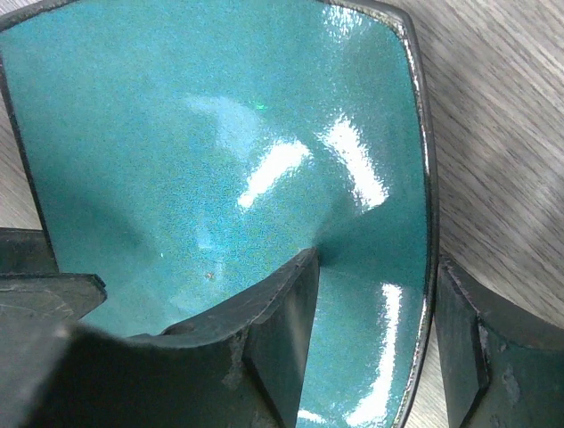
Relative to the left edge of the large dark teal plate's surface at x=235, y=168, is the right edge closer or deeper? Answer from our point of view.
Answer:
closer
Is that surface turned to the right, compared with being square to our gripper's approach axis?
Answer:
no
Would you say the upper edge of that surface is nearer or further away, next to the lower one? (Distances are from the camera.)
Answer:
nearer
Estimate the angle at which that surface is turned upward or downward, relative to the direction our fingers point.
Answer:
31 deg upward
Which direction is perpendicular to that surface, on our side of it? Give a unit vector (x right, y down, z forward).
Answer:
(-0.50, 0.32, -0.81)
